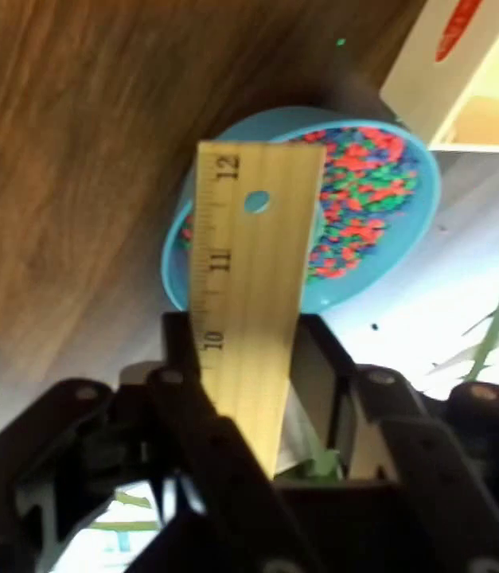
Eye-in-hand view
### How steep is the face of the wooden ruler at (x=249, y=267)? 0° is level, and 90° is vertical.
30°

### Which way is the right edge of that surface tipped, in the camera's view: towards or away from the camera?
away from the camera

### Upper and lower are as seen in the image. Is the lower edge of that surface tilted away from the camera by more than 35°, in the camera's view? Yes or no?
no

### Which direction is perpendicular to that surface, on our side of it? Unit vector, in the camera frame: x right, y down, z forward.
(0.16, 0.39, -0.91)

